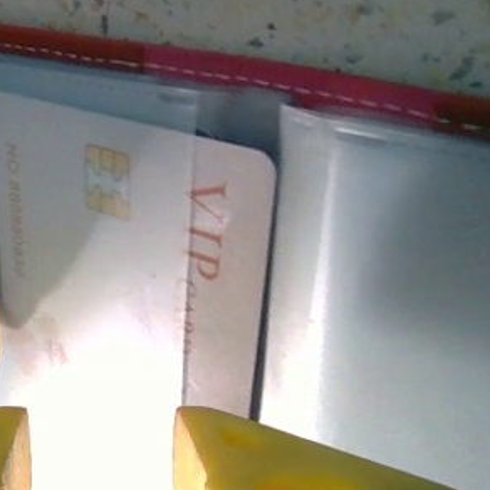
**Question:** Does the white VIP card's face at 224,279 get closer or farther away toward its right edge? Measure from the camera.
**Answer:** closer

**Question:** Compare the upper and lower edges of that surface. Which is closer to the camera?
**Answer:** the upper edge

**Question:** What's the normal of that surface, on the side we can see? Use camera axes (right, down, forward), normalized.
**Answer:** (-0.45, 0.38, -0.81)

